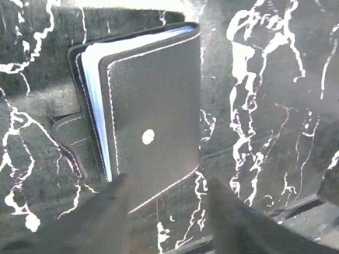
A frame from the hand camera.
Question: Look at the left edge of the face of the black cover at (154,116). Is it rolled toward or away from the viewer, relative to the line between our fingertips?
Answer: toward

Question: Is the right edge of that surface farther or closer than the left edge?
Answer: farther

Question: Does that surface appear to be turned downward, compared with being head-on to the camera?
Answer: yes

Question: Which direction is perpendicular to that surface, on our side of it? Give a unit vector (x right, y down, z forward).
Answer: x=0.73, y=0.35, z=-0.59

